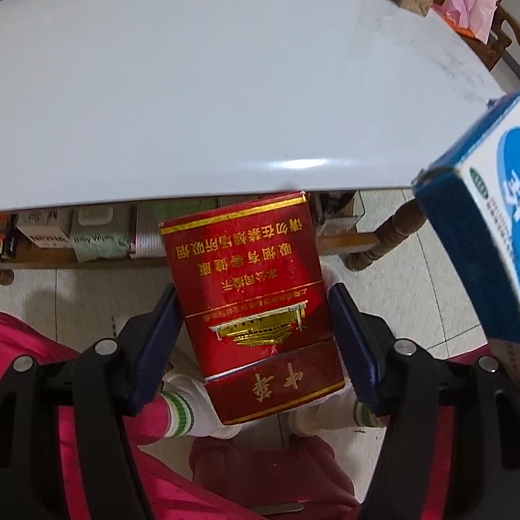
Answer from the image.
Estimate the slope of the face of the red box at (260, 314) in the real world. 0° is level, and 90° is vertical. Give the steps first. Normal (right, down, forward): [0.15, 0.07, -0.99]
Up: [0.12, -0.29, -0.95]
Result: 21°.
